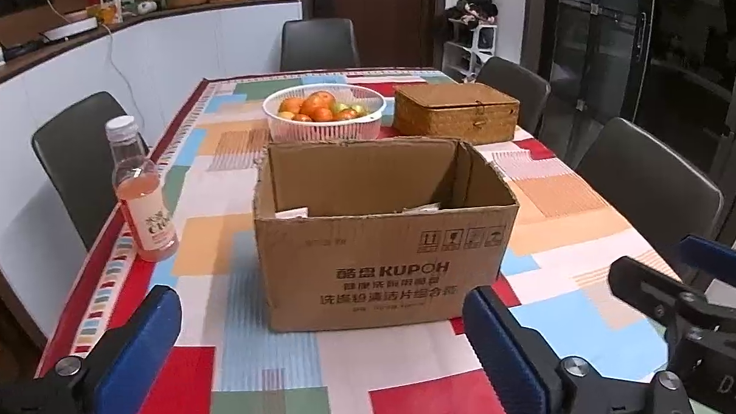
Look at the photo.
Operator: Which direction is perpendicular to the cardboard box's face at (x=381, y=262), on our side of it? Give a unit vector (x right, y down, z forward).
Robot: (0.13, 0.57, -0.81)
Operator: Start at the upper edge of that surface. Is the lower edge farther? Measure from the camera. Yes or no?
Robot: Yes
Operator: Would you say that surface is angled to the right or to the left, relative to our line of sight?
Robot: Right
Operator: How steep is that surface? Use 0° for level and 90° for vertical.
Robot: 90°
